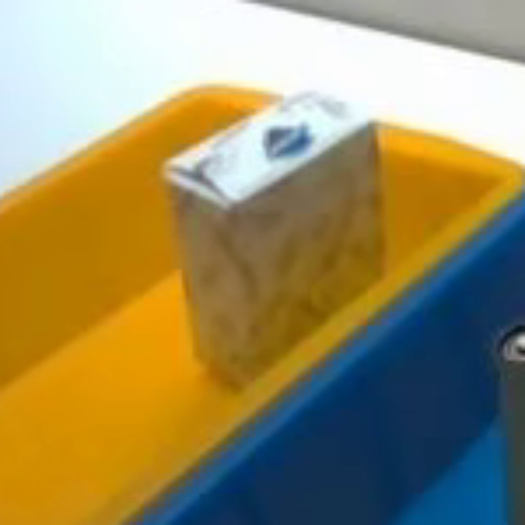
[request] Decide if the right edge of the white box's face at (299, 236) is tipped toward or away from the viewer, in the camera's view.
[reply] away from the viewer
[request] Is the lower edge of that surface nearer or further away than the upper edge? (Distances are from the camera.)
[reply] further away
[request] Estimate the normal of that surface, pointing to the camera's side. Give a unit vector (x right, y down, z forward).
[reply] [0.64, 0.46, -0.62]
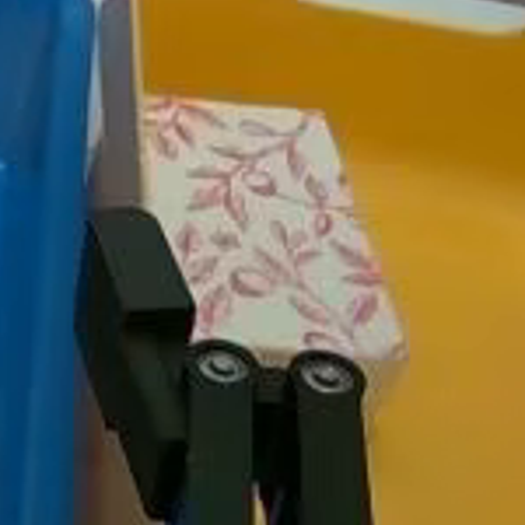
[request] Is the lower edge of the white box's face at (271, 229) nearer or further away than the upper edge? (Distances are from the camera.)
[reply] nearer
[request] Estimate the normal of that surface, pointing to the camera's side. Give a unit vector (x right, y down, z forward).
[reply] [0.31, -0.68, -0.66]
